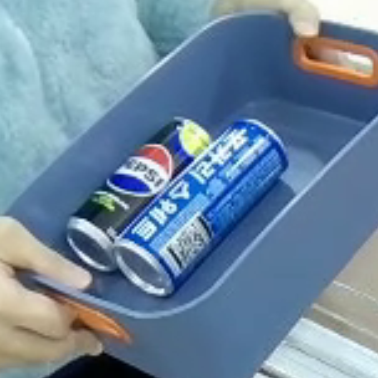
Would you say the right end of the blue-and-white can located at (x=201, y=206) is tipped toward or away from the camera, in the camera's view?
away
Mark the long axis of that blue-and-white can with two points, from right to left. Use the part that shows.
(x=275, y=135) and (x=130, y=280)
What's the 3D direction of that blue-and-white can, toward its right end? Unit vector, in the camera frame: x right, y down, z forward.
(0.62, -0.61, 0.49)
